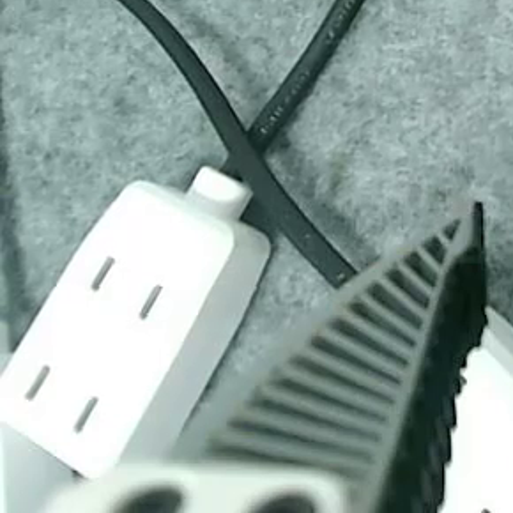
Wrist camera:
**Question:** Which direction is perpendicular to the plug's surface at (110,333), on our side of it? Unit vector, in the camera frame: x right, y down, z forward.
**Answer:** x=-0.42, y=-0.13, z=-0.90

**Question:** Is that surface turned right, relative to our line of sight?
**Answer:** no

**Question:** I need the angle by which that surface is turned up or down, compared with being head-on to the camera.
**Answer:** up by 4°

